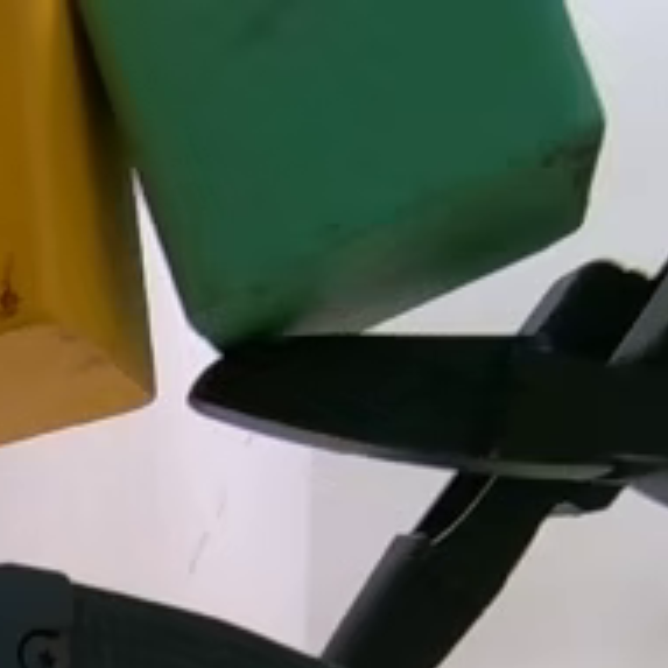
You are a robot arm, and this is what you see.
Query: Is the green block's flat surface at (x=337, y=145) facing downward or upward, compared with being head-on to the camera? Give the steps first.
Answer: Normal (right, down, forward): (0.02, -0.08, -1.00)
Result: up
